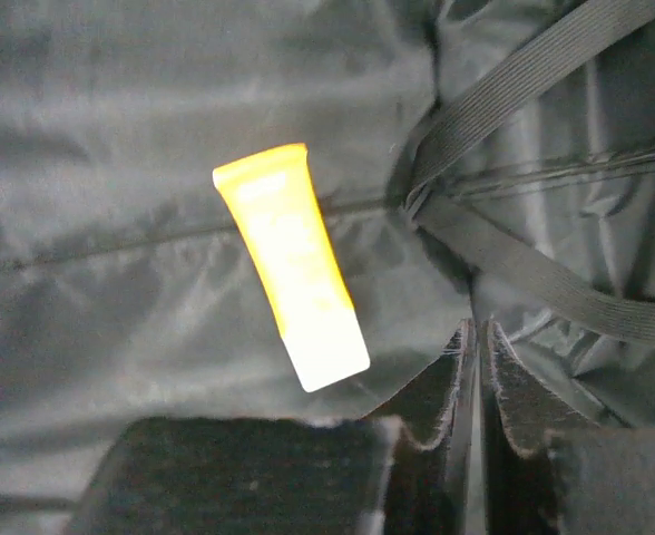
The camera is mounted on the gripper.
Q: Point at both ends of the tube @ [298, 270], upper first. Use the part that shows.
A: [260, 151] and [335, 382]
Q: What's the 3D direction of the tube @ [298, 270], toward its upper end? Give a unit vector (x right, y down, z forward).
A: (-0.29, -0.95, 0.07)
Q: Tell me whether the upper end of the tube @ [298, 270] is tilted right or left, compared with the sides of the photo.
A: left
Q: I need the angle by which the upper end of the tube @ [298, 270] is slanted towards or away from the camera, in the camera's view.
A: 5° away from the camera
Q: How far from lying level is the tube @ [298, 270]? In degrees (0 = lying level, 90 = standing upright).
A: 9°
